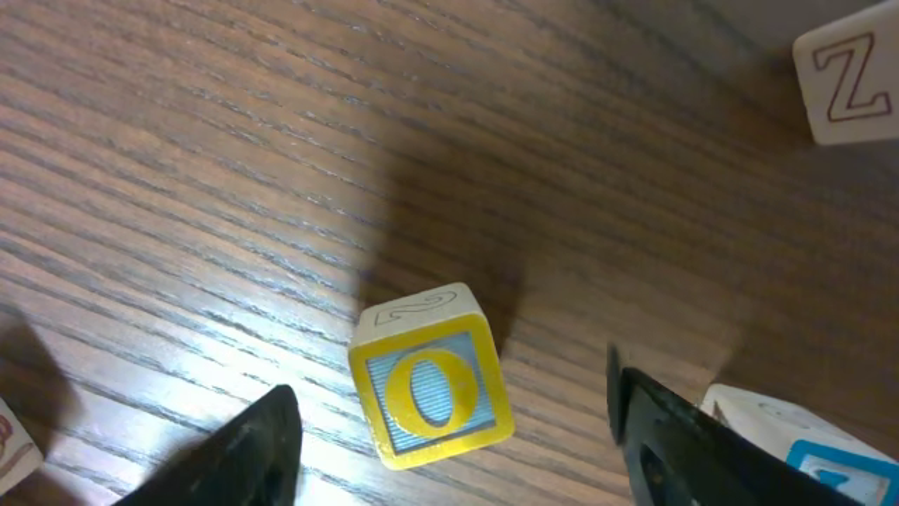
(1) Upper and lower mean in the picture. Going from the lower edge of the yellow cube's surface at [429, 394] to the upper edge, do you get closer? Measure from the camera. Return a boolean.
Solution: true
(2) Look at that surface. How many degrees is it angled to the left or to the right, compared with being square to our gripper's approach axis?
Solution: 4° to the right
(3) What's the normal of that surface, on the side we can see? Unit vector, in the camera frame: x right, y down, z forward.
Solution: x=0.07, y=0.15, z=-0.99
